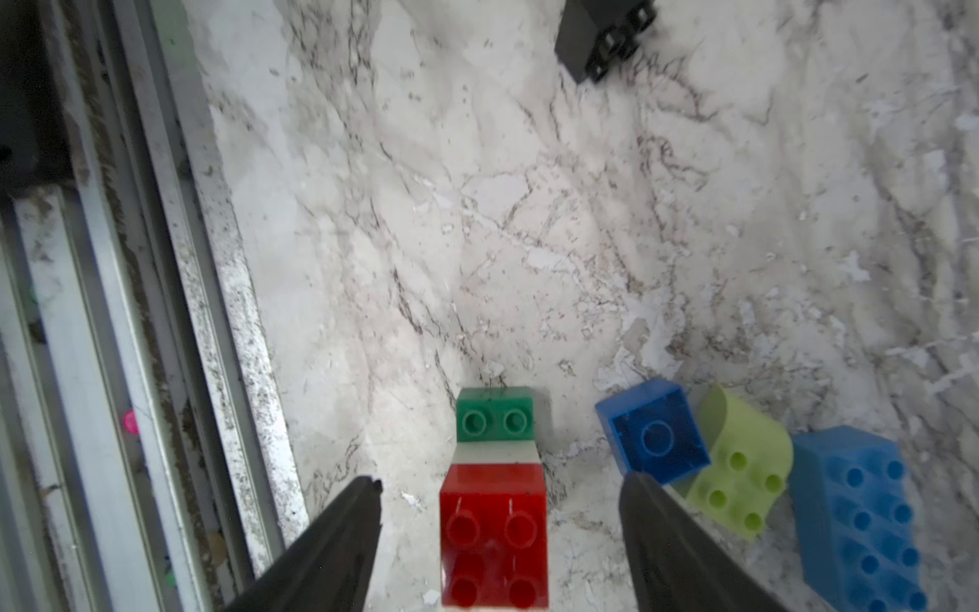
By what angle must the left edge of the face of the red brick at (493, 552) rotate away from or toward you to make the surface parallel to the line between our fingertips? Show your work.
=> Normal (right, down, forward): (-0.06, -0.03, -1.00)
Line between the fingertips: (1.00, 0.01, -0.01)
Result: Turn it toward me by 3°
